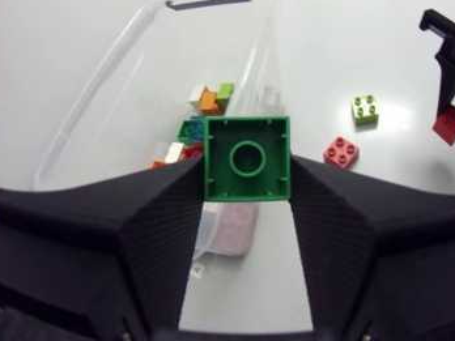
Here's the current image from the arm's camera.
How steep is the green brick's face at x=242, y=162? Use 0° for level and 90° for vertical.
32 degrees

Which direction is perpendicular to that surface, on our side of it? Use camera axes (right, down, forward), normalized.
x=-0.03, y=0.01, z=-1.00

